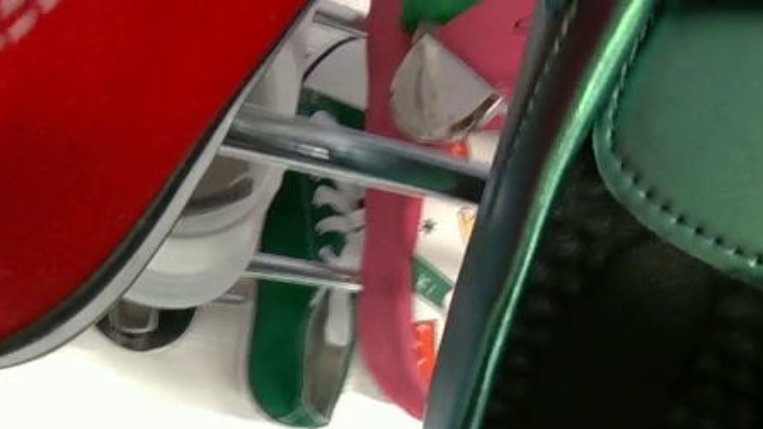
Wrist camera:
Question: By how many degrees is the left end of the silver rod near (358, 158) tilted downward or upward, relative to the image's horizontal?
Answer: 13 degrees up.

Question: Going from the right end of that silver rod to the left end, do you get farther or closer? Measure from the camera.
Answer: Closer.

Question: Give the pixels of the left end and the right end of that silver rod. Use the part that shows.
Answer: (222, 126) and (485, 187)

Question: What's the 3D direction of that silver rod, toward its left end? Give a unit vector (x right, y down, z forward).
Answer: (-0.95, -0.17, -0.28)

